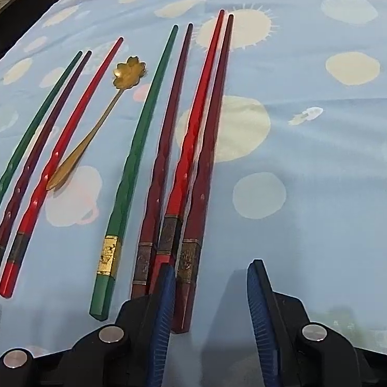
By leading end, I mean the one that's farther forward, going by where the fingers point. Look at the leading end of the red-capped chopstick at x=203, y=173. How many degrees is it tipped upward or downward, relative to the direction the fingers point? up by 44 deg
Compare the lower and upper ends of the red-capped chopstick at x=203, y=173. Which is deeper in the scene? upper
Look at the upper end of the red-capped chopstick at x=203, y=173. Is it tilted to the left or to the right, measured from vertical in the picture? right
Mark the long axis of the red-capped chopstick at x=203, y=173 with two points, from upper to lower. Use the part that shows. x=230, y=14 and x=178, y=333
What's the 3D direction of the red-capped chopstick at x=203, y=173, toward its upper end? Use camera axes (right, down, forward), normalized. [0.15, -0.84, 0.51]
